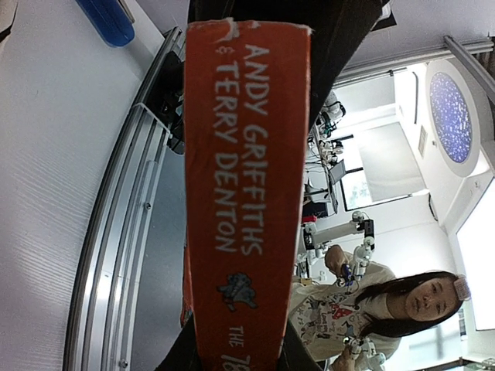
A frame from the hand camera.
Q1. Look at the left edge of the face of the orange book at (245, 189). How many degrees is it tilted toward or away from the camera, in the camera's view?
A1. Away from the camera by 4 degrees.

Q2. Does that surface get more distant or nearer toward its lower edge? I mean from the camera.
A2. More distant.

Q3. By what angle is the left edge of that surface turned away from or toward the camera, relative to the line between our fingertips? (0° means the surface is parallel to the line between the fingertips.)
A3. Away from the camera by 4 degrees.

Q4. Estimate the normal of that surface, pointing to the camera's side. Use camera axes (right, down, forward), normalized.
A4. x=-0.06, y=0.26, z=-0.96

